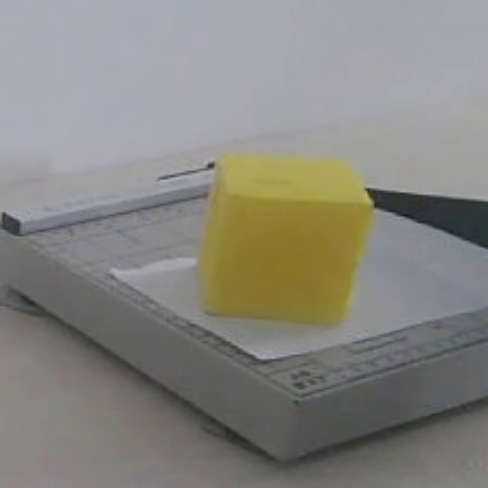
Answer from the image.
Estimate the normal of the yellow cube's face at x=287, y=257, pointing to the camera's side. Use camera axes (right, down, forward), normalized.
x=0.10, y=0.38, z=-0.92
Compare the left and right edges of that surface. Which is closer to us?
Left
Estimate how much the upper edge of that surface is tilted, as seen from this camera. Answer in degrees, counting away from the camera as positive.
-23
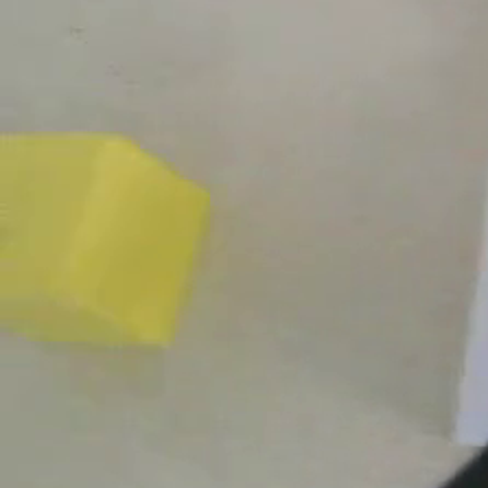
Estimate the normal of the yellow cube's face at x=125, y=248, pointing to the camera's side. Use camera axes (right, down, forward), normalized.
x=0.80, y=0.02, z=-0.59
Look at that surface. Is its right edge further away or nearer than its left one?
Further away
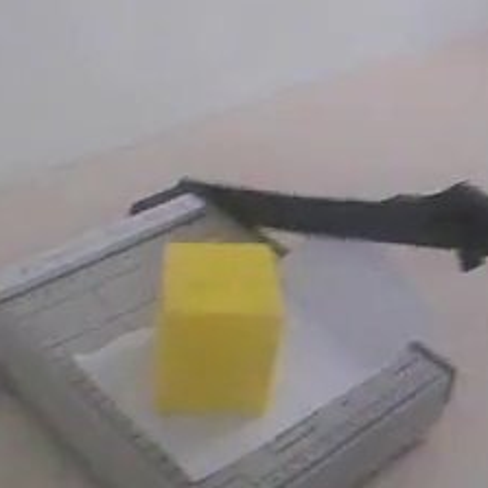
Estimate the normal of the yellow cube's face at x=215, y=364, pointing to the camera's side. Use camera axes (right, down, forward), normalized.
x=0.10, y=0.57, z=-0.82
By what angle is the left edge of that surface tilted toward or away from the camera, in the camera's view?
6 degrees toward
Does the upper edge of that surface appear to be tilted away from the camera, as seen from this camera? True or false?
False
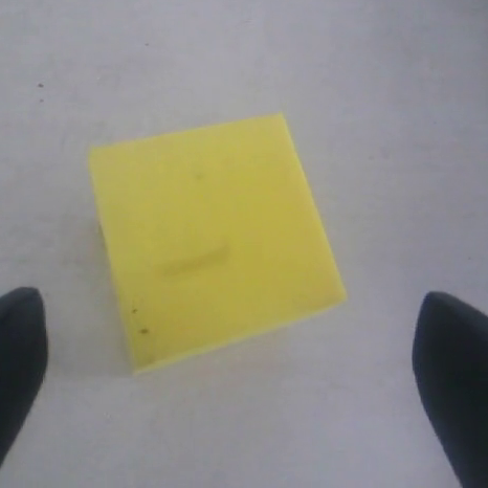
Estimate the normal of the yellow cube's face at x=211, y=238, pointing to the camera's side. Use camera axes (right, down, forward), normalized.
x=0.18, y=-0.26, z=-0.95
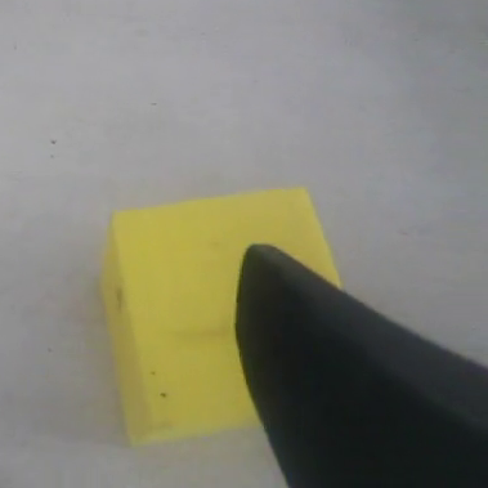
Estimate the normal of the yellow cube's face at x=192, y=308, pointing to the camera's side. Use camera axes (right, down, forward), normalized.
x=0.26, y=-0.36, z=-0.90
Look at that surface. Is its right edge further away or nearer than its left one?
Further away
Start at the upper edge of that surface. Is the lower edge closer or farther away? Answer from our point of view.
Closer
